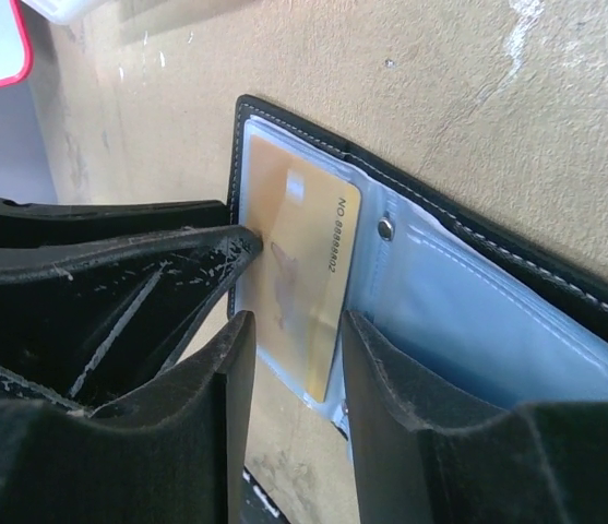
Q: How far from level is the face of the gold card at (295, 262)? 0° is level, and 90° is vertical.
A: 3°.
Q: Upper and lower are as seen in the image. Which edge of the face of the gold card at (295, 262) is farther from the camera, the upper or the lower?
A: Lower.
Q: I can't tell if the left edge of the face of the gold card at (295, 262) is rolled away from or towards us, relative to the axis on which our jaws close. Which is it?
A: Away.
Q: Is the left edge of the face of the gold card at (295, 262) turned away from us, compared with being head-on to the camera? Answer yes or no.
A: Yes.
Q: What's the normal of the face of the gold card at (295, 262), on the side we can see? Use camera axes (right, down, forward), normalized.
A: x=-0.78, y=0.27, z=-0.57
